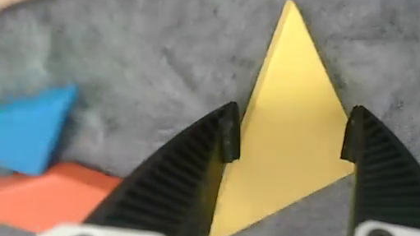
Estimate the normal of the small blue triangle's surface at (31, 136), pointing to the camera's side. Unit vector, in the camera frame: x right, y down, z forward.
(0.05, 0.54, -0.84)
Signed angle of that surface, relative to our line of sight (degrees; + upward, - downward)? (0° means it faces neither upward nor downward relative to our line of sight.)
-36
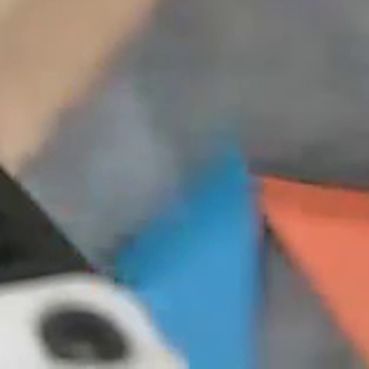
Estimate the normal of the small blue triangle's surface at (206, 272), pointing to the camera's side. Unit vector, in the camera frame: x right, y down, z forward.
(0.31, 0.49, -0.81)
